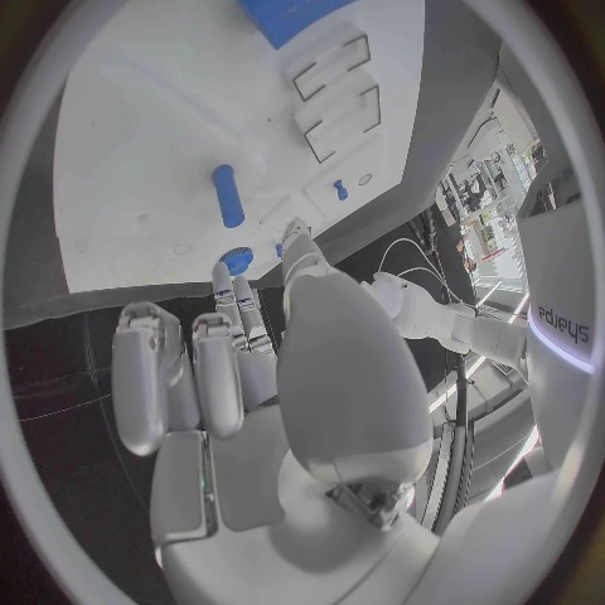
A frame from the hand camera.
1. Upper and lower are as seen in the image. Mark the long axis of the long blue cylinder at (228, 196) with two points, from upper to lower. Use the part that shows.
(221, 166) and (235, 226)
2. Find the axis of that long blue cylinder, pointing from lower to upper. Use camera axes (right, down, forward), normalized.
x=-0.37, y=-0.93, z=0.02
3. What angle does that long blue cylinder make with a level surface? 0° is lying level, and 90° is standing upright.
87 degrees
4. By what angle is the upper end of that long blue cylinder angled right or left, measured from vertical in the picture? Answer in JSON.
{"direction": "left", "degrees": 13}
